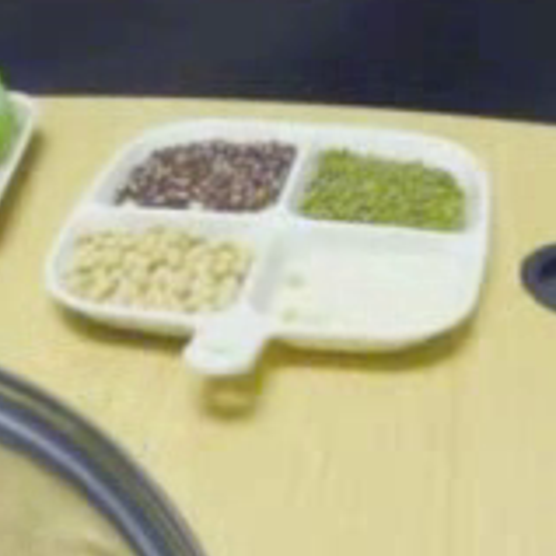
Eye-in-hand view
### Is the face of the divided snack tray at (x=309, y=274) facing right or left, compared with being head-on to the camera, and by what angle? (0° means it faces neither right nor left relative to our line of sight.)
2° right

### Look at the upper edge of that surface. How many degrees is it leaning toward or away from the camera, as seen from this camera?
56° away

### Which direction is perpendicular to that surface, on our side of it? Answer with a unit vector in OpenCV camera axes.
[0.00, -0.82, -0.57]

